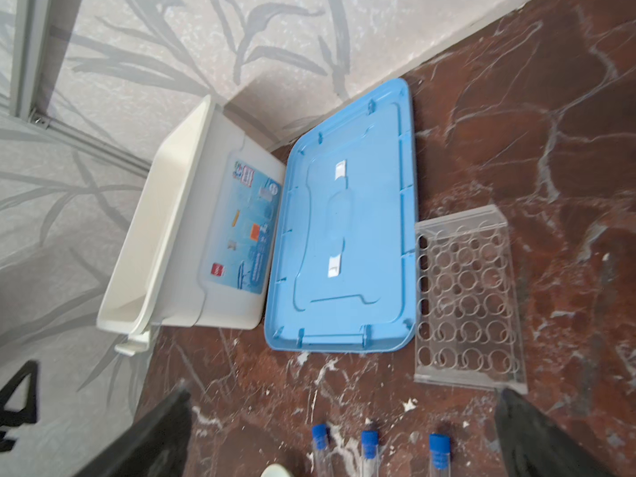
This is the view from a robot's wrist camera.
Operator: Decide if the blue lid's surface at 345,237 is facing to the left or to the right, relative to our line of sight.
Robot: Left
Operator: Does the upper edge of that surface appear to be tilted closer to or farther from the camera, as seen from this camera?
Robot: Farther
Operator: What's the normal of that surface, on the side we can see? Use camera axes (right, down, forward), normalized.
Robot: x=-0.71, y=-0.31, z=-0.64
